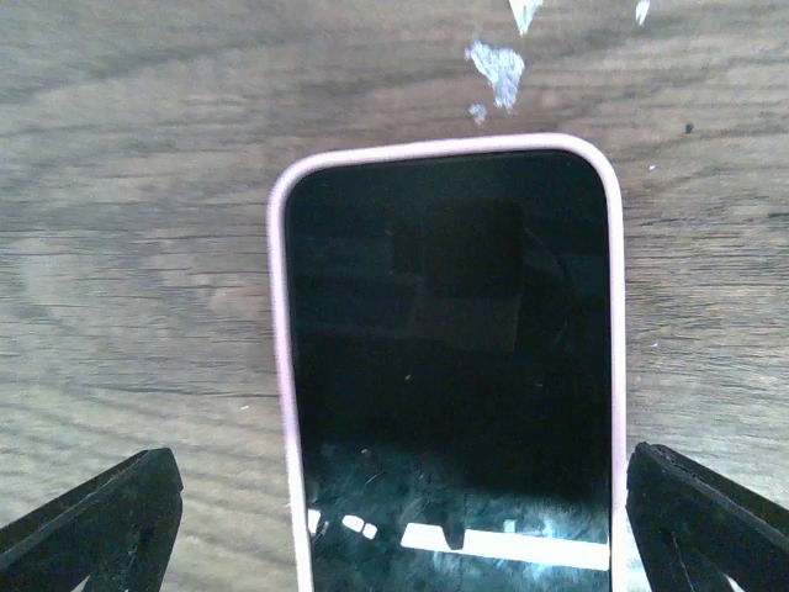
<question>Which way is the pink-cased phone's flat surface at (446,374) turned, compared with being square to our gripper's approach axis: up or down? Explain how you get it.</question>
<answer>Normal (right, down, forward): (-0.16, 0.13, -0.98)
Fingers: (0.01, -0.41, 0.91)
Result: Up.</answer>
